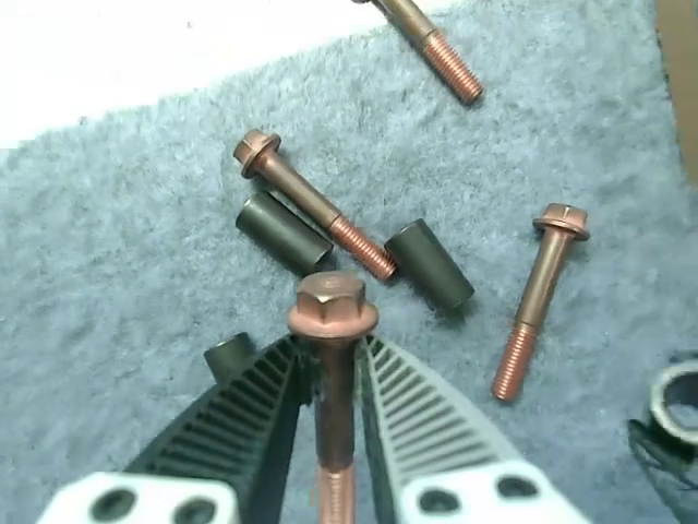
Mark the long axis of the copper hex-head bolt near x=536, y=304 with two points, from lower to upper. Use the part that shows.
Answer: x=502, y=400 and x=571, y=206
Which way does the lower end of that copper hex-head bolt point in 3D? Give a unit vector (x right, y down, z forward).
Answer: (-0.33, 0.94, 0.02)
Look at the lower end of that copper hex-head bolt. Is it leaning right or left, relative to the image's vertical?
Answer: left
